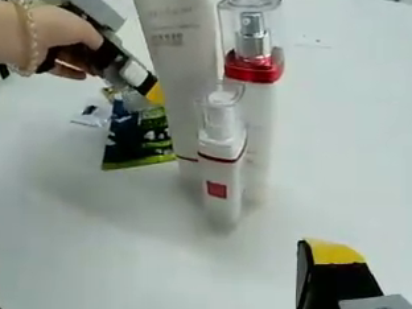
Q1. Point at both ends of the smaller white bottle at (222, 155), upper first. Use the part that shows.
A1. (218, 85) and (222, 226)

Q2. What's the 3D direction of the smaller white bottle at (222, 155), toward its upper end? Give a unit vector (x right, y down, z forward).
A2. x=-0.06, y=-0.79, z=-0.61

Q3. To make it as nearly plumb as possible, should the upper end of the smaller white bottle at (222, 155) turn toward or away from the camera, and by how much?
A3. Turn it toward the camera by 6°

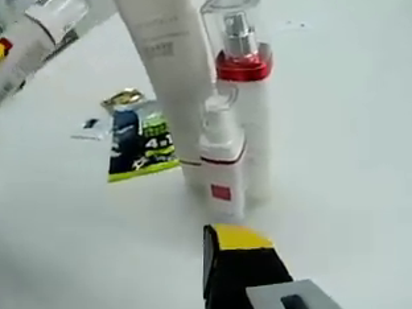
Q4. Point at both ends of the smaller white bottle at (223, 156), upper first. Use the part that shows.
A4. (213, 93) and (227, 220)

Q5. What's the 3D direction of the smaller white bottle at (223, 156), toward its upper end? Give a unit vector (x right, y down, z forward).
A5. x=-0.14, y=-0.79, z=-0.59

